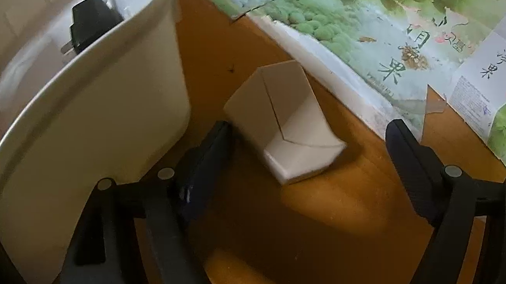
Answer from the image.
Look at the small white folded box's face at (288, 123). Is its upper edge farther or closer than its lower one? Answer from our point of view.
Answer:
farther
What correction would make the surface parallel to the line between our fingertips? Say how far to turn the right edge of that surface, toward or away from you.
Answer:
turn it 7 deg toward me
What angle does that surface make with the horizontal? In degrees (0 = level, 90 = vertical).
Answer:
4 deg
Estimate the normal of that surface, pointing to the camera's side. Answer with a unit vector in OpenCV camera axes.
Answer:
[-0.08, -0.28, -0.96]
